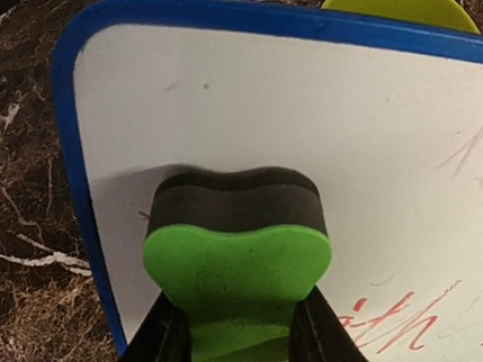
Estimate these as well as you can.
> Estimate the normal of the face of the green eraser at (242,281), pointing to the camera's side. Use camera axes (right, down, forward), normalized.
x=0.03, y=0.51, z=-0.86
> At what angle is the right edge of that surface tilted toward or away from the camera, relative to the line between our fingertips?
away by 1°
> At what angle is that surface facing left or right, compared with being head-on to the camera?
right by 3°
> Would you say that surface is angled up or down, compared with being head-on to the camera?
down
